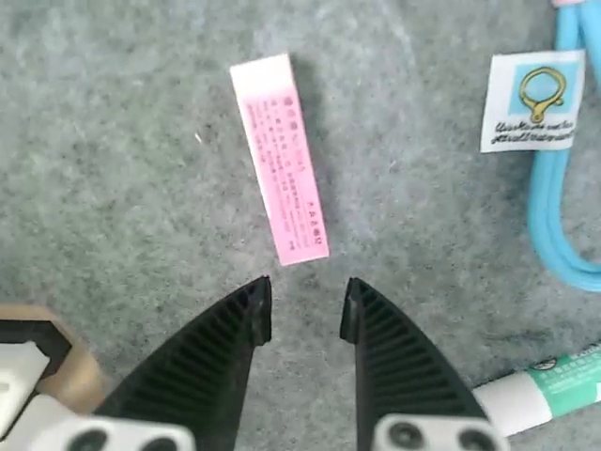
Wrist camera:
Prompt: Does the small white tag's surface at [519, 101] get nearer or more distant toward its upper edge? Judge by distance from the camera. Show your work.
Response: Normal (right, down, forward): x=0.02, y=0.41, z=-0.91
Result: Nearer

